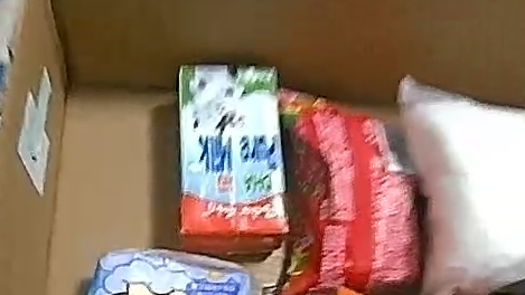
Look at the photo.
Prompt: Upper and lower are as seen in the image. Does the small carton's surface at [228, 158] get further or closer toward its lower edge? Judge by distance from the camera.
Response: closer

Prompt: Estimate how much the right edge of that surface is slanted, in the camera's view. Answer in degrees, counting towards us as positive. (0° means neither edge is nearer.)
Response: -6

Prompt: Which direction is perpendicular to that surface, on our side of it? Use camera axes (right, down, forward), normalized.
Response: x=0.15, y=-0.38, z=-0.91

